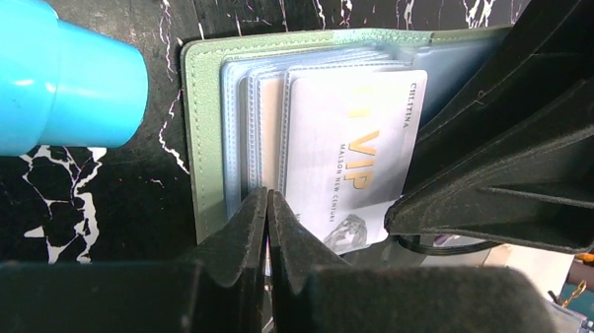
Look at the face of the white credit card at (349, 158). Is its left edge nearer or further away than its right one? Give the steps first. Normal (right, down, forward): x=0.35, y=0.51, z=-0.78
Result: Nearer
